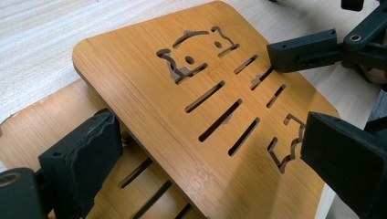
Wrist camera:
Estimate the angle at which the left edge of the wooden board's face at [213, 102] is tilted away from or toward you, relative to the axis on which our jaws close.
23 degrees toward me
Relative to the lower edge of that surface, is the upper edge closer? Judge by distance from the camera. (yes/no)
no
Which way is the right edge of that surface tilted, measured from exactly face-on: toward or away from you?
away from me
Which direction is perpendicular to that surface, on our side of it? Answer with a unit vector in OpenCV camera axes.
(0.39, -0.45, -0.80)
